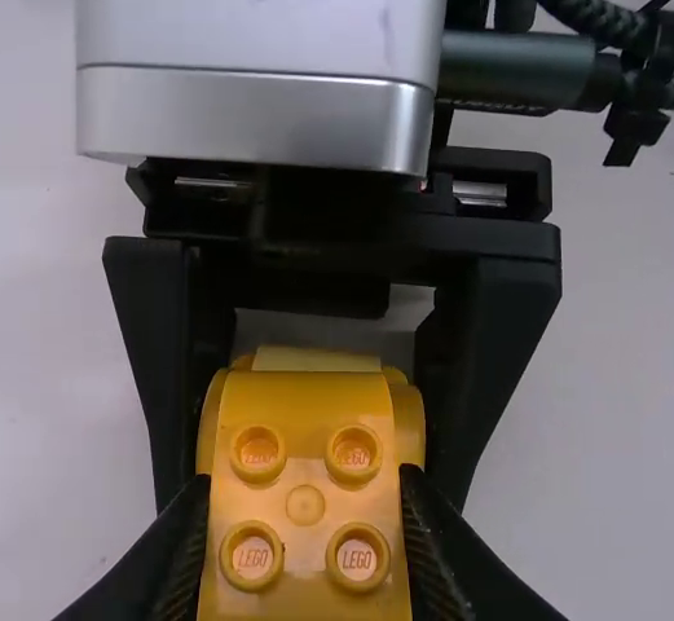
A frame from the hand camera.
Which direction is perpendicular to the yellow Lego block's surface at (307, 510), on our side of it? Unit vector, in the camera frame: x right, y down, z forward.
[0.07, -0.48, -0.88]
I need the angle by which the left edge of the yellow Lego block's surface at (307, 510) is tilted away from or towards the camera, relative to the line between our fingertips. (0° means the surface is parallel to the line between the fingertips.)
1° towards
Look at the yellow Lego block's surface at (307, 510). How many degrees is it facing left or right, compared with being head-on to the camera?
1° right
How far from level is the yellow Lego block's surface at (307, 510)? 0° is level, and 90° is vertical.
8°
